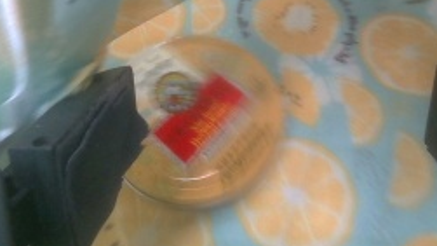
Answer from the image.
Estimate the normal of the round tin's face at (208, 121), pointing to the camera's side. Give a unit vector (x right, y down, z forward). x=0.06, y=-0.38, z=-0.92
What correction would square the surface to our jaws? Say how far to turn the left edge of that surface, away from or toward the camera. Turn it away from the camera by 7°
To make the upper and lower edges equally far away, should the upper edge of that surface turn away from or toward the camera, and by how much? Turn it toward the camera by 23°
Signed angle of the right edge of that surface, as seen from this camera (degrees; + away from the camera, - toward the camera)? 2
